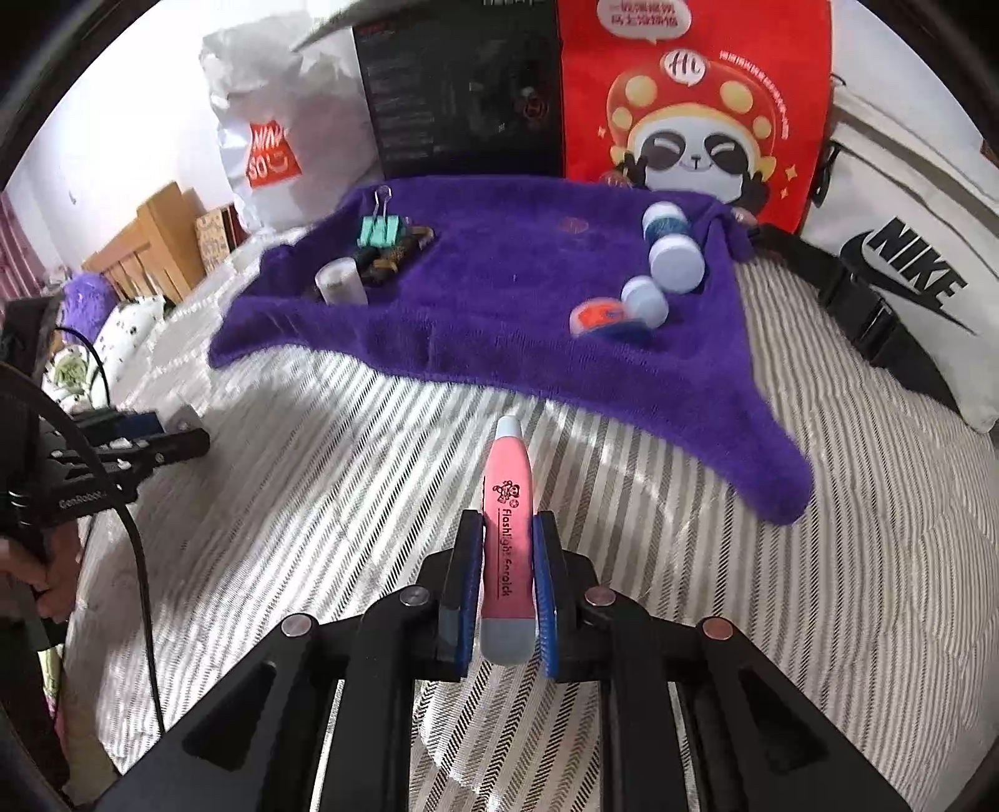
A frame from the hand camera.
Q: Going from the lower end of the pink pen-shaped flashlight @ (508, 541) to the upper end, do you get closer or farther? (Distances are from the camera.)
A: farther
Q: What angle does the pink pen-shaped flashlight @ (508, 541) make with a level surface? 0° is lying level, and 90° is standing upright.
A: 5 degrees
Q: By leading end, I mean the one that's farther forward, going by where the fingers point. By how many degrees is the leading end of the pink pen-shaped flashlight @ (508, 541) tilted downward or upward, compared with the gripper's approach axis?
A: 44 degrees upward
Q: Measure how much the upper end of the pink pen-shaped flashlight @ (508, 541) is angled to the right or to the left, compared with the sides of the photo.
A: 0 degrees
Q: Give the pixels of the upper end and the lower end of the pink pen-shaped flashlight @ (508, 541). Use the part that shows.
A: (508, 416) and (508, 666)
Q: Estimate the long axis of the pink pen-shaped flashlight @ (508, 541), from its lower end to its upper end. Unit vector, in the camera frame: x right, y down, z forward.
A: x=0.01, y=-0.83, z=0.56
